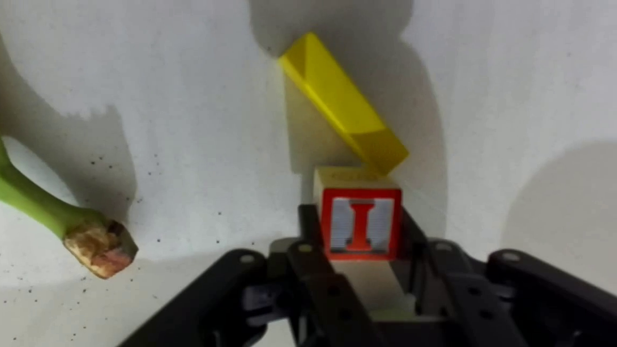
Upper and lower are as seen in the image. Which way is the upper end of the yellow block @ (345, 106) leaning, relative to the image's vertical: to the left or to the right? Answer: left
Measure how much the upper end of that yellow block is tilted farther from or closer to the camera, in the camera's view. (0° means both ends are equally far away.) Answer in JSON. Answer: {"direction": "closer", "degrees": 17}
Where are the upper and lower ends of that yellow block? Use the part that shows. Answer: (295, 42) and (393, 168)
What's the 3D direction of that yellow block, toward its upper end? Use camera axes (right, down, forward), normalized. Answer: x=-0.62, y=-0.71, z=-0.34
